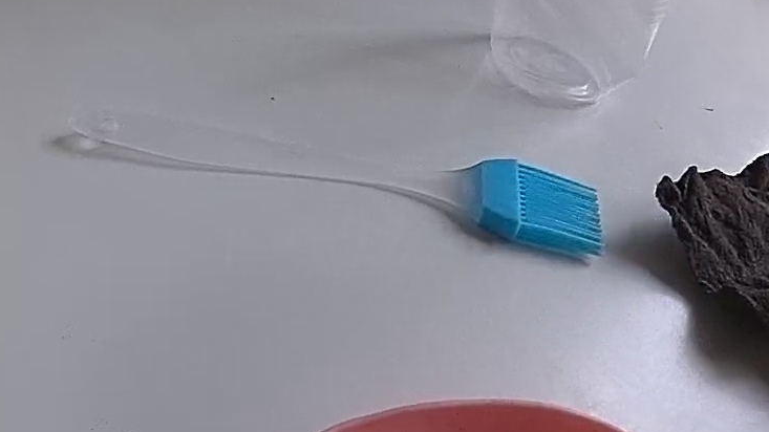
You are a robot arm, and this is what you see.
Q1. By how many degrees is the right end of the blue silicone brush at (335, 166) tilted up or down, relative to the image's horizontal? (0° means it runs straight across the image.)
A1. down by 10°

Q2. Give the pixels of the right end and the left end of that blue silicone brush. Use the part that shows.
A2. (605, 231) and (60, 133)

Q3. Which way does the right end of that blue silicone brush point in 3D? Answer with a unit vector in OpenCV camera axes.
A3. [0.98, 0.20, 0.02]

